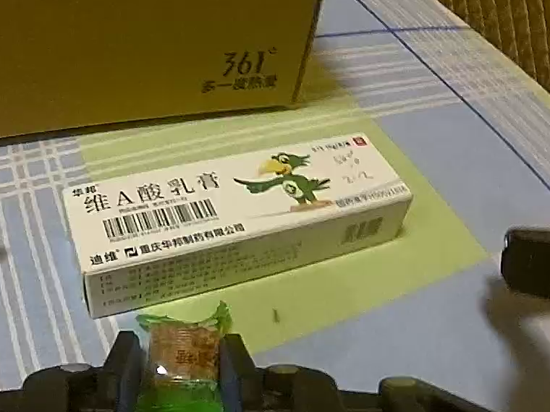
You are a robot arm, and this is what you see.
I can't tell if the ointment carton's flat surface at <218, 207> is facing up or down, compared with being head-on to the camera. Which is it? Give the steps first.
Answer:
Normal (right, down, forward): x=0.18, y=-0.67, z=-0.72
Result: up
